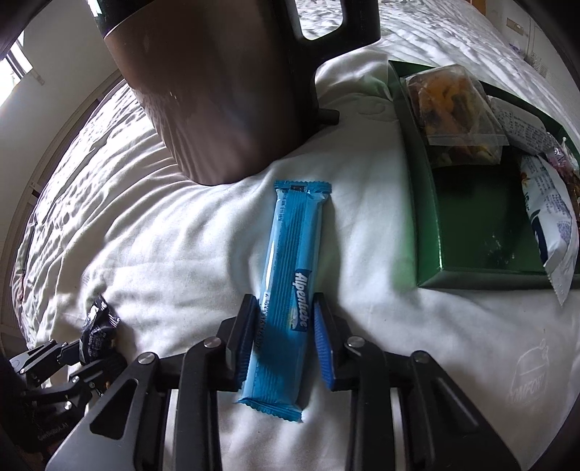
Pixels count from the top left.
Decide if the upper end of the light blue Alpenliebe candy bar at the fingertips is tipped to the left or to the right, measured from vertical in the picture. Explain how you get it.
Ends: upper (301, 178); lower (267, 417)
Result: To the right.
